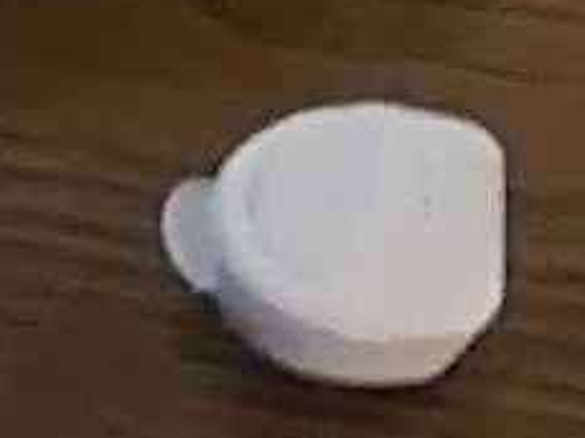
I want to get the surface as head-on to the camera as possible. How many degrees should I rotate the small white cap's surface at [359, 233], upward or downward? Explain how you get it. Normal (right, down, forward): x=0.01, y=-0.56, z=-0.83
Result: Turn it down by 34°
